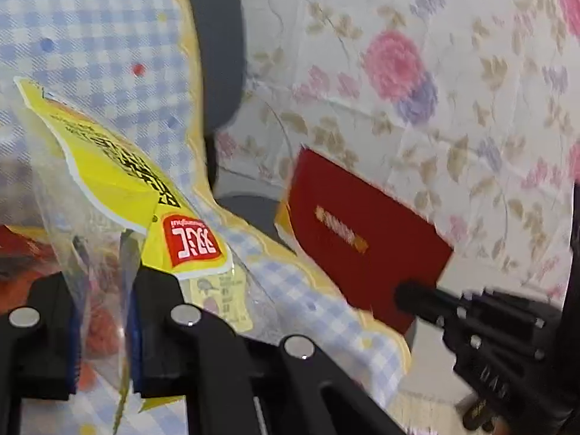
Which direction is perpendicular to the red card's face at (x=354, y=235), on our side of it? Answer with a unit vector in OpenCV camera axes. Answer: x=-0.66, y=0.05, z=-0.75
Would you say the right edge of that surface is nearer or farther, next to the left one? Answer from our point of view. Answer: nearer
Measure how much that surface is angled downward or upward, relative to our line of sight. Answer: downward by 6 degrees
